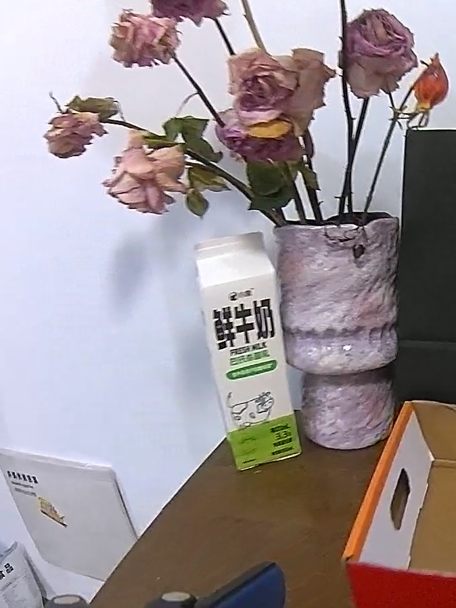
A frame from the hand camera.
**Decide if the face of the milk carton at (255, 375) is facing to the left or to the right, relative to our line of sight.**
To the right

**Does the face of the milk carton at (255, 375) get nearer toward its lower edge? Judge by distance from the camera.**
No

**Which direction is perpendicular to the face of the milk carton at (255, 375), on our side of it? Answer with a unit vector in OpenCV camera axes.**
x=0.12, y=0.18, z=-0.98

